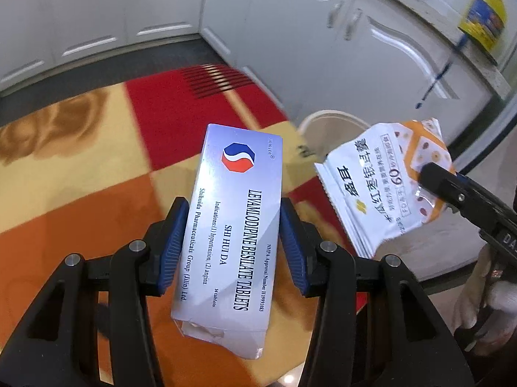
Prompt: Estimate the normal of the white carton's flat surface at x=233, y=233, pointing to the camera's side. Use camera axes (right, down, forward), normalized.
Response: x=0.17, y=-0.29, z=-0.94

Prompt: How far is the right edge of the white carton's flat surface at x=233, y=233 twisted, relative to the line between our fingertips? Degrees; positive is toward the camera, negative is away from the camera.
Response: -3

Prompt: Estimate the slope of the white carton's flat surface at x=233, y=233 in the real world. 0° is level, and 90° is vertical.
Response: 11°

